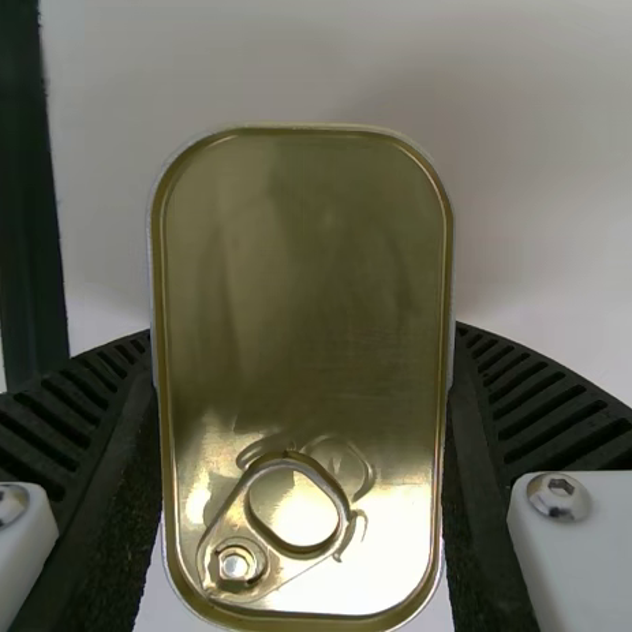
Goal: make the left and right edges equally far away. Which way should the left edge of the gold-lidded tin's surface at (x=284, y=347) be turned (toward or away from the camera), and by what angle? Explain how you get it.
Normal (right, down, forward): (-0.06, 0.13, -0.99)
Result: turn it toward the camera by 7 degrees
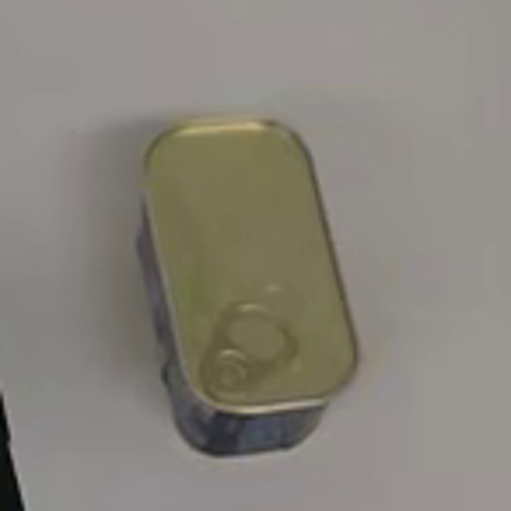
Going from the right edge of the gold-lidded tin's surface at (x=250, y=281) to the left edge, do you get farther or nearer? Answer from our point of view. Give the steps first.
Normal (right, down, forward): (0.14, -0.45, -0.88)
Result: nearer
